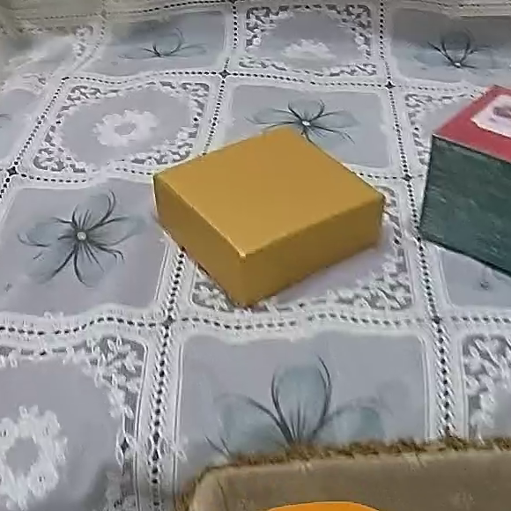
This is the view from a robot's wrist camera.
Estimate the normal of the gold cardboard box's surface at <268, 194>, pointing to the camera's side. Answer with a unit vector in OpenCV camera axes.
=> x=-0.02, y=-0.73, z=-0.68
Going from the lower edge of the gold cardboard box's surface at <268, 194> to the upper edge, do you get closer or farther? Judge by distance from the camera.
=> farther
